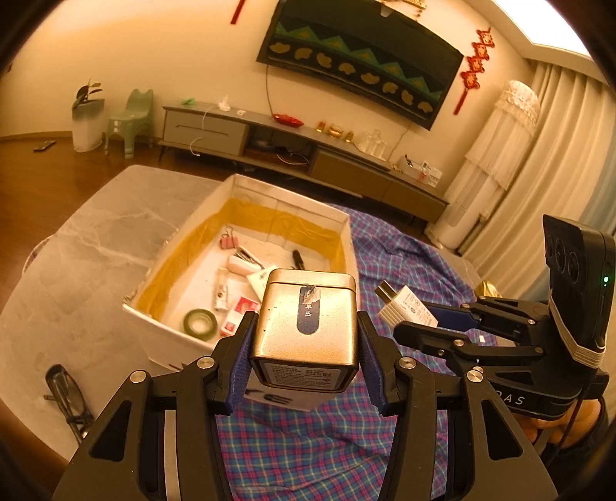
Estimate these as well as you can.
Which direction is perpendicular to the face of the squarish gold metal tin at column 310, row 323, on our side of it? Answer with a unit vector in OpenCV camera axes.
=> x=0.06, y=-0.72, z=-0.69
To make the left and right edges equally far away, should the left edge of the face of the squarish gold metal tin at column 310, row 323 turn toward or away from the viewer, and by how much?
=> Turn it away from the viewer by 5°.
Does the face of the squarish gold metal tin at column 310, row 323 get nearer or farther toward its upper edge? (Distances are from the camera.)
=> Farther.
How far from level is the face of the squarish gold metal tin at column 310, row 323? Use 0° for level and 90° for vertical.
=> 16°.
